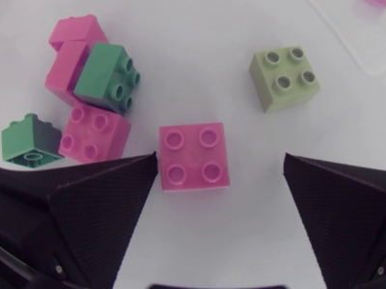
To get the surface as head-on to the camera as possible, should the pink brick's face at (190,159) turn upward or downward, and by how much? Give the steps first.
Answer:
Normal (right, down, forward): [-0.07, -0.21, -0.98]
Result: Turn it downward by 8 degrees.
